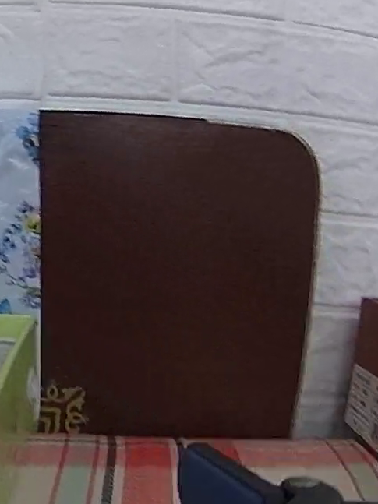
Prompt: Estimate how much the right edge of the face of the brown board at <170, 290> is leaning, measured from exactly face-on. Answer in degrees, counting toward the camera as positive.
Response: -7

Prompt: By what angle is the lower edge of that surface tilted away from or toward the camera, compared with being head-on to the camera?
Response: 9° away

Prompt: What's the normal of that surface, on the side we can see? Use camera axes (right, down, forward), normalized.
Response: x=0.15, y=0.09, z=-0.98

